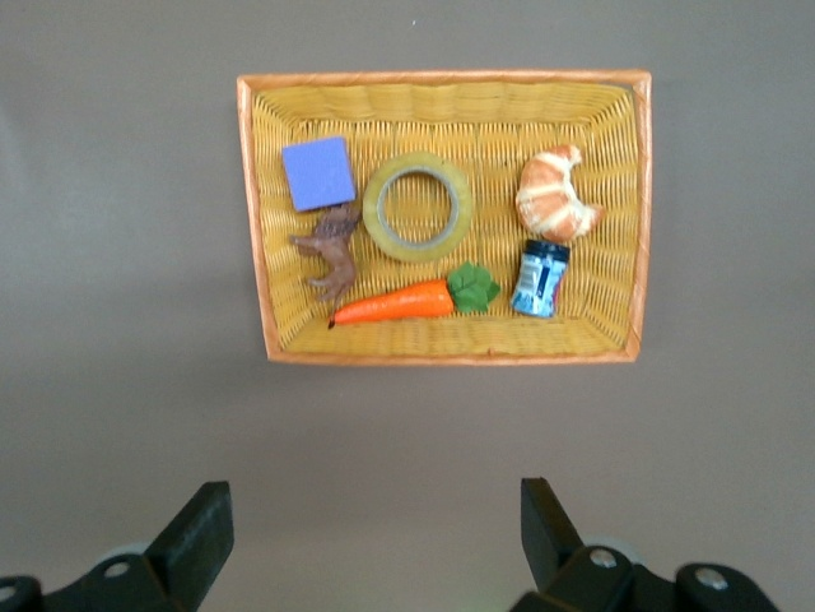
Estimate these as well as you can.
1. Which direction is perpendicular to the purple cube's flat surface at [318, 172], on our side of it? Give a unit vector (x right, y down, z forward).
x=0.01, y=0.27, z=-0.96
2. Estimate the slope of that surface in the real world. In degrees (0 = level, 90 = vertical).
4 deg.
